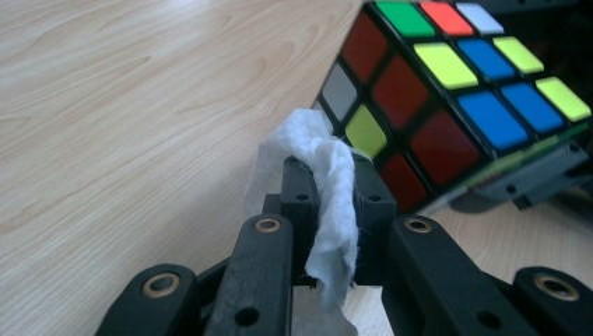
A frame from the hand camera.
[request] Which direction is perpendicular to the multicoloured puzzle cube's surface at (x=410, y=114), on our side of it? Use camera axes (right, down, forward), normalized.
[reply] x=-0.87, y=0.26, z=-0.41
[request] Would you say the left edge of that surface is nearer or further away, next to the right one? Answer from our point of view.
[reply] further away
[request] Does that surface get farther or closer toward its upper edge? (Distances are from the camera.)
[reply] closer
